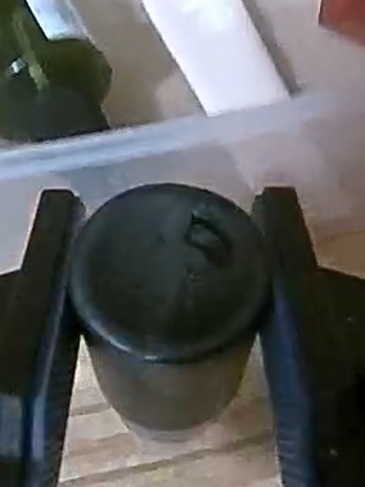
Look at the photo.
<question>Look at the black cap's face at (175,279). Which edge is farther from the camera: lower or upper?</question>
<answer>Upper</answer>
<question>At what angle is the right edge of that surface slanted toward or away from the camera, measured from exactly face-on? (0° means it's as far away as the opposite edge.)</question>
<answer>2° away</answer>
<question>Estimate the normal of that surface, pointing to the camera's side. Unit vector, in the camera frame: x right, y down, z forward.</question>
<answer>[0.03, -0.48, -0.88]</answer>
